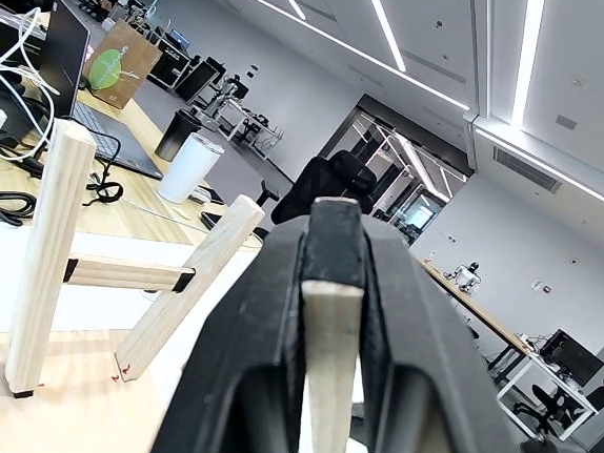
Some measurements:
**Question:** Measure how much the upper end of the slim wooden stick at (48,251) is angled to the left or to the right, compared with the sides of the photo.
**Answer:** right by 12°

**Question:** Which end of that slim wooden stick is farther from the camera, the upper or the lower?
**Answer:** lower

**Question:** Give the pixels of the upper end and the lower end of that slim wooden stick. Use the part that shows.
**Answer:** (77,123) and (19,396)

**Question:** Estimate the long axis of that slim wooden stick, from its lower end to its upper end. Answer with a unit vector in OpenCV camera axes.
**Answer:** (0.35, -0.90, -0.25)

